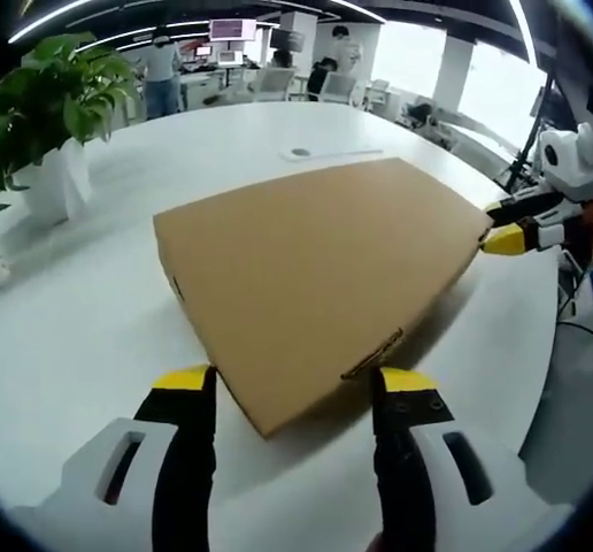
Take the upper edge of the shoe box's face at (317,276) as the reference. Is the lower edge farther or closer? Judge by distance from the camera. Closer.
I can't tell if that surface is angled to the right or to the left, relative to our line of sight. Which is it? Right.
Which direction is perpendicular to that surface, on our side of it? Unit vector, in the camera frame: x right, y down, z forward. (0.12, -0.62, -0.78)
